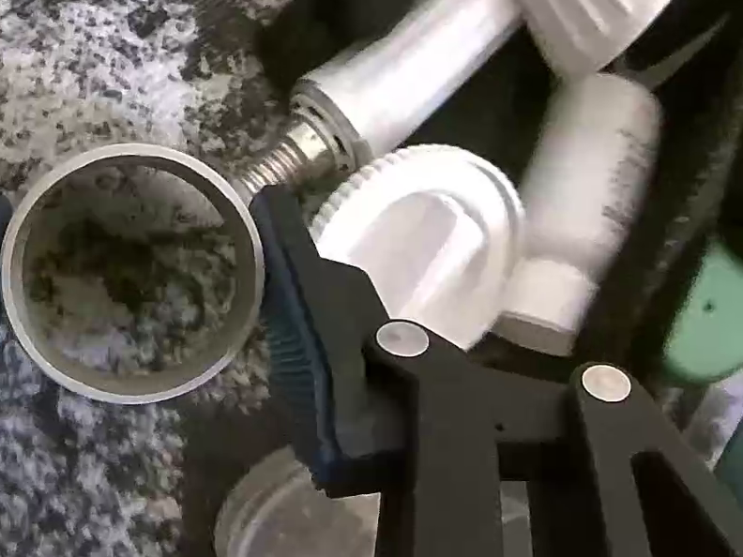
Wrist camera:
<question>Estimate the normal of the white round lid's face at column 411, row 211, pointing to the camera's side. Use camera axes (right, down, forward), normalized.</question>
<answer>[0.45, 0.27, -0.85]</answer>
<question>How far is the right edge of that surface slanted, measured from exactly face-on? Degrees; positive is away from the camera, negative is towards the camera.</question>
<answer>30</answer>
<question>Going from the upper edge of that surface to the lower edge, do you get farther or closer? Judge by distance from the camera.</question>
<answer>farther</answer>
